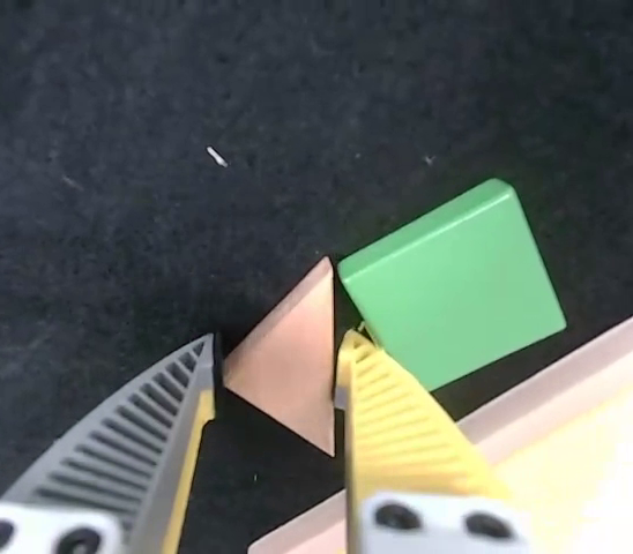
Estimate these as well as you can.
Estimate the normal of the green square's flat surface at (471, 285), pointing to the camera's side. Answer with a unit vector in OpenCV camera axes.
[0.11, 0.41, -0.91]
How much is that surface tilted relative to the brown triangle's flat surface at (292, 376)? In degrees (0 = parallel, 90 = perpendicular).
3 degrees.
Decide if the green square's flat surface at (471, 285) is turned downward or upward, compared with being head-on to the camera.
Downward.
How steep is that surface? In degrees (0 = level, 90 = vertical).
2 degrees.
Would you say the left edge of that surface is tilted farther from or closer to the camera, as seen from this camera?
Closer to the camera.
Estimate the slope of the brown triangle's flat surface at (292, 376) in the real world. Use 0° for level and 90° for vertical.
1 degree.
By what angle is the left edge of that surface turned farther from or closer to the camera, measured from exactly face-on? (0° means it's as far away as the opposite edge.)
Closer to the camera by 7 degrees.
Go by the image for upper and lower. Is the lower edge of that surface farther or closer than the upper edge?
Farther.
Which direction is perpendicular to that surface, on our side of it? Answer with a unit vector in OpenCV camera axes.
[0.15, 0.43, -0.89]
